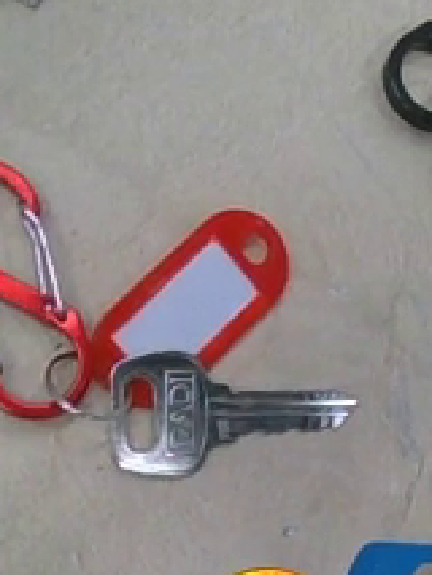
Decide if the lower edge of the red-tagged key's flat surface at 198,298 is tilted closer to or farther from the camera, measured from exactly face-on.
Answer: closer
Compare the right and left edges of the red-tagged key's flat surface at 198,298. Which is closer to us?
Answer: left
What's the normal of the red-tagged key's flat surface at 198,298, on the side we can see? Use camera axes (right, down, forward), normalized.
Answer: [0.31, -0.17, -0.94]
